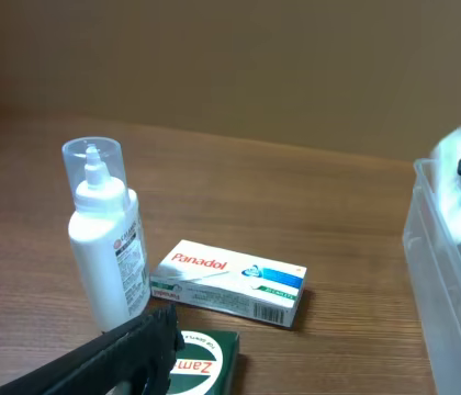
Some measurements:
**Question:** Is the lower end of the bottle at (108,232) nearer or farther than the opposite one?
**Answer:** farther

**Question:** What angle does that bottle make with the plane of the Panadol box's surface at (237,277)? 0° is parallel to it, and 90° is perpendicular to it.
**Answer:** 78°

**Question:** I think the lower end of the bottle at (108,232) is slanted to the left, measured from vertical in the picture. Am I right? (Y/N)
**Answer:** N

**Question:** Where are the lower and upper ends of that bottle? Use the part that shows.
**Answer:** (124,326) and (93,137)

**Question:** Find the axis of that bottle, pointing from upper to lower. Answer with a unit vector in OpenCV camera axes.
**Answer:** x=0.02, y=0.93, z=0.37

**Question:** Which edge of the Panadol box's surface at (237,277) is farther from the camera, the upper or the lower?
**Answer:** upper

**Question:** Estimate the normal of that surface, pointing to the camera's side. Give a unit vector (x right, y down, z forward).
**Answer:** x=0.00, y=-0.83, z=-0.55

